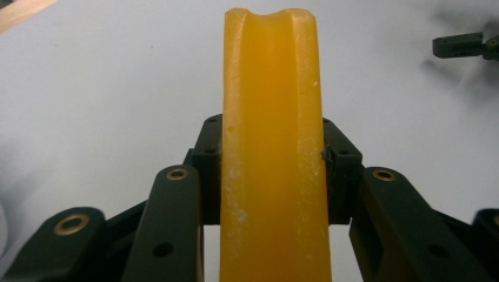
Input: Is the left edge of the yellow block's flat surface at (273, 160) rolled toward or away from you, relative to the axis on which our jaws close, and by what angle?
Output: toward by 1°
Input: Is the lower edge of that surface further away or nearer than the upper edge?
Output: nearer
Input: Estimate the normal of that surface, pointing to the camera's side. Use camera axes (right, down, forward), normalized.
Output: [0.02, -0.22, -0.98]
